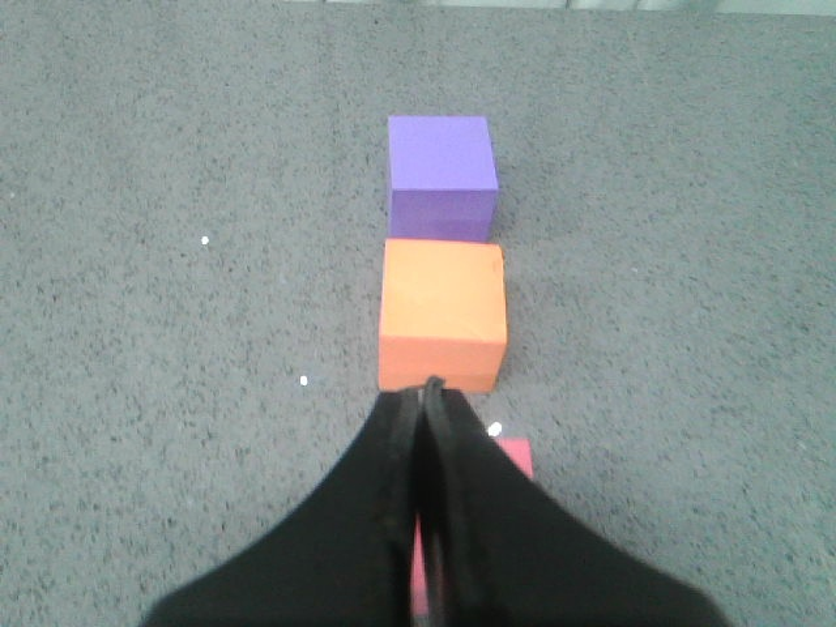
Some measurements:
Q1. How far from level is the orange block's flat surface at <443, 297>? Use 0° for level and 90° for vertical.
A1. 1°.

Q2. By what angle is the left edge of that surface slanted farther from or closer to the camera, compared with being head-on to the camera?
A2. Closer by 6°.

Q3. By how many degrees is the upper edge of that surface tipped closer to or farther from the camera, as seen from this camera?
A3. Farther by 33°.

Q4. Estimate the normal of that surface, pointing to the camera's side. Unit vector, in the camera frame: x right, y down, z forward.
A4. (0.05, -0.52, -0.85)

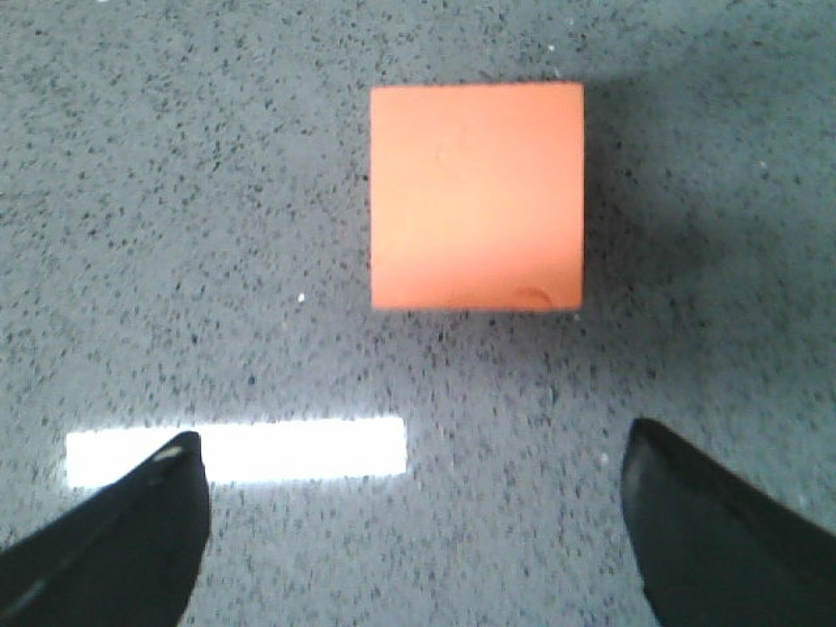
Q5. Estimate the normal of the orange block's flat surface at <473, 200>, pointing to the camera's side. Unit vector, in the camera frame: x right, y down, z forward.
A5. (-0.08, 0.02, -1.00)

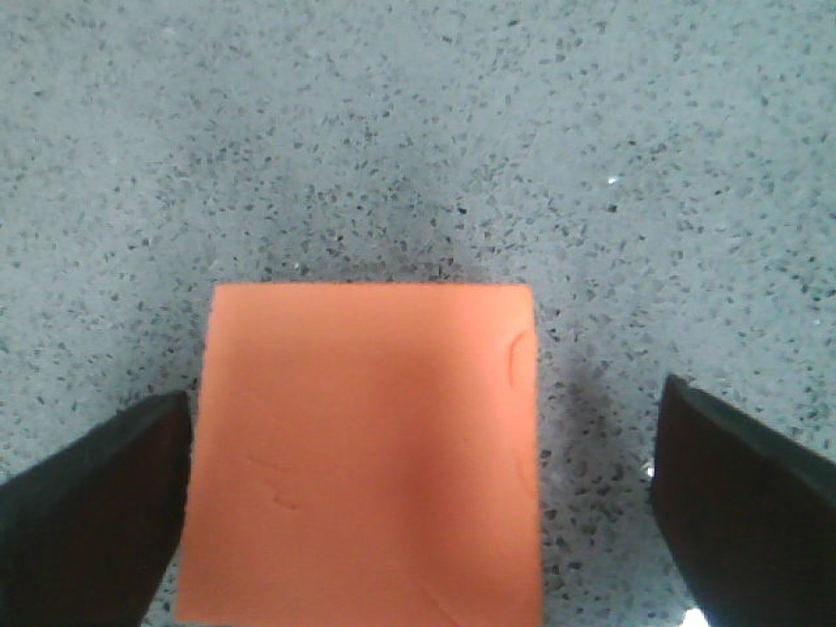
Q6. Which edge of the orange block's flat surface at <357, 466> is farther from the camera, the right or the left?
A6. Left.

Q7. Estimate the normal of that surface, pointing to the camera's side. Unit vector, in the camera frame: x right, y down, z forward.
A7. (-0.13, -0.22, -0.97)

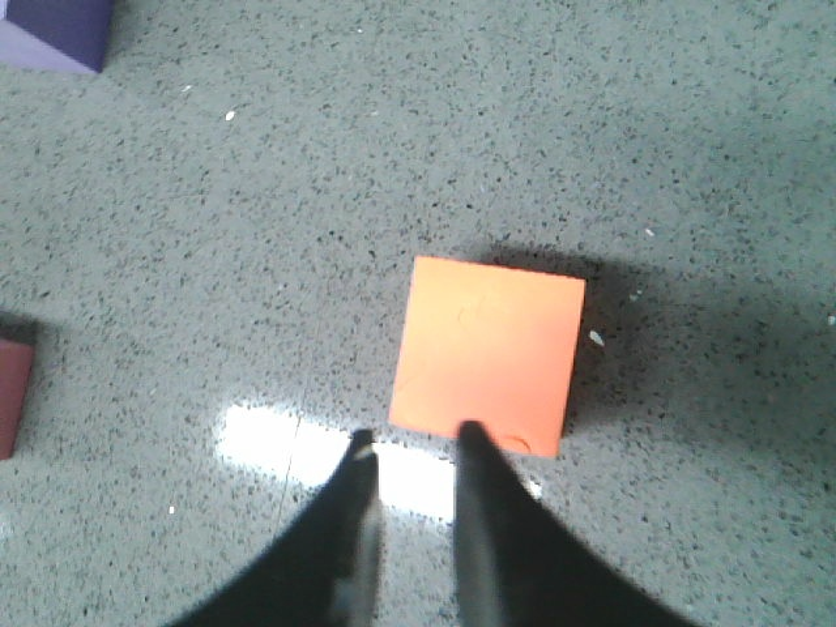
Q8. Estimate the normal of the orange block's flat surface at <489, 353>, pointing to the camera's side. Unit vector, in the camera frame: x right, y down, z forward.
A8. (-0.23, -0.05, -0.97)

